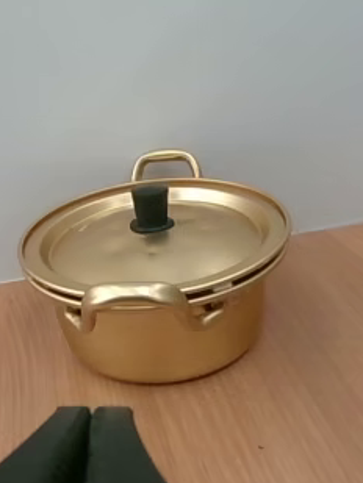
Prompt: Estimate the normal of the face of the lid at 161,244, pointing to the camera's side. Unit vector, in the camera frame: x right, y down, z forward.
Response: (-0.10, -0.90, -0.41)

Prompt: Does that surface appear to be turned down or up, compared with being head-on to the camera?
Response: up

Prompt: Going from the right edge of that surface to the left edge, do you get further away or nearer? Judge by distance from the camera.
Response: further away

